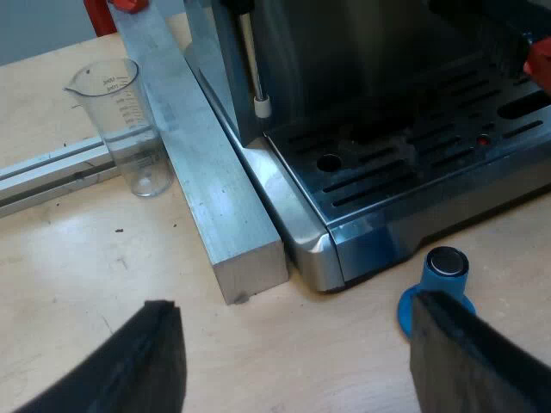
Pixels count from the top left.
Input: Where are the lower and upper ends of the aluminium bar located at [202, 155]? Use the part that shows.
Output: [265, 290] and [131, 2]
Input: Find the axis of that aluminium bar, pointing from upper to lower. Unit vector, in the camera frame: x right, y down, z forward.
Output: [0.37, 0.66, -0.66]
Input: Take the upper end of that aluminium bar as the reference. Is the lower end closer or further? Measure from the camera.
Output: closer
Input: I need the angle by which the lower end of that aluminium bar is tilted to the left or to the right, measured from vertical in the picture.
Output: to the right by 25°
